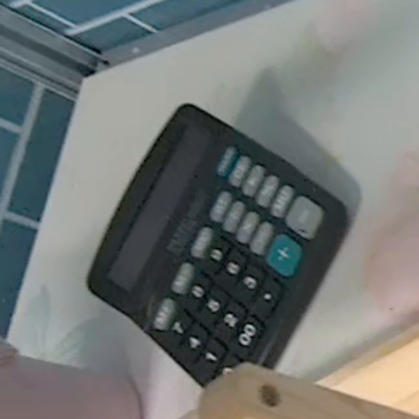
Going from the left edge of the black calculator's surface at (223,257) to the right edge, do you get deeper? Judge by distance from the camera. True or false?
false
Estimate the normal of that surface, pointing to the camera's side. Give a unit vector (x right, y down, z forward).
(-0.75, -0.27, -0.60)
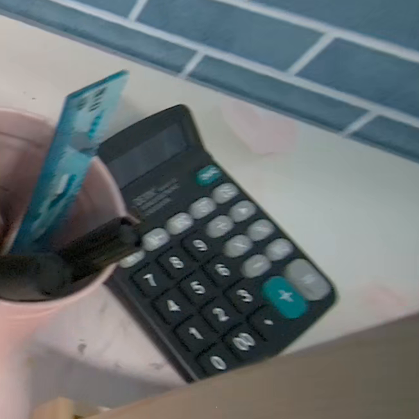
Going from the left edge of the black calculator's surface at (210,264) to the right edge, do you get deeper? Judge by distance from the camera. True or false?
true
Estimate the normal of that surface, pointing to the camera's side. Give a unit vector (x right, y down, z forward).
(0.63, -0.44, -0.64)
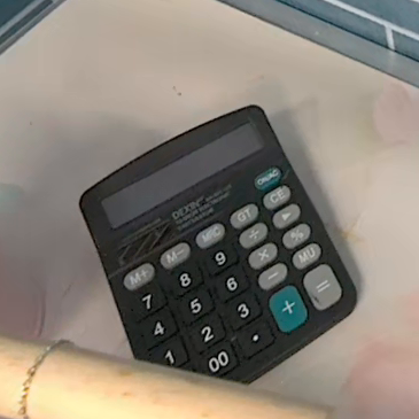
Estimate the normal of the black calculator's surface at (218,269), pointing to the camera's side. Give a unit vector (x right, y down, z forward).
(-0.22, -0.42, -0.88)
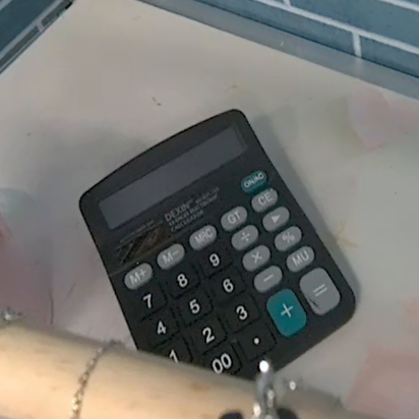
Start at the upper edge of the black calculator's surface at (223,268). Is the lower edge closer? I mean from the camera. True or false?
true
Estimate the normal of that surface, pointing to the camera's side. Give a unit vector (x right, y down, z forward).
(-0.17, -0.43, -0.88)
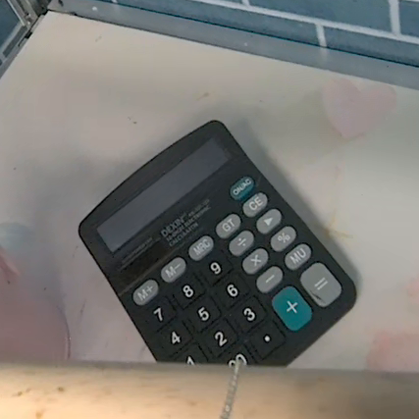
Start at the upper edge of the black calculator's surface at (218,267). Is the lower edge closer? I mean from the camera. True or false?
true
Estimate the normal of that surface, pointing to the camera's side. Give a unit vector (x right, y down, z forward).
(-0.16, -0.37, -0.91)
